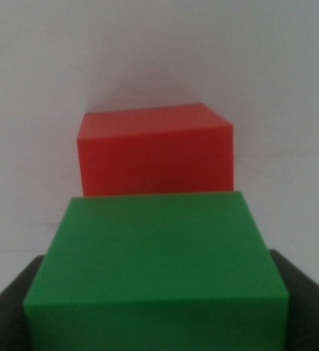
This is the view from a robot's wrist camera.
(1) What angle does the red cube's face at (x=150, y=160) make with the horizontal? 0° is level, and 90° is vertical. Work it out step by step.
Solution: Normal (right, down, forward): (0.16, 0.35, -0.93)
Up: (0.08, 0.27, -0.96)
Result: 6°.
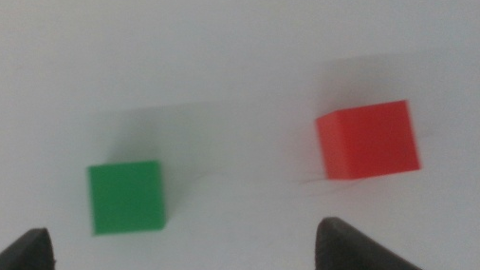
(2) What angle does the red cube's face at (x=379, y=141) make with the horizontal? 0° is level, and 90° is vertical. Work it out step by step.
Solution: Normal (right, down, forward): (-0.04, -0.19, -0.98)
Up: (0.09, -0.12, -0.99)
Result: 9°.
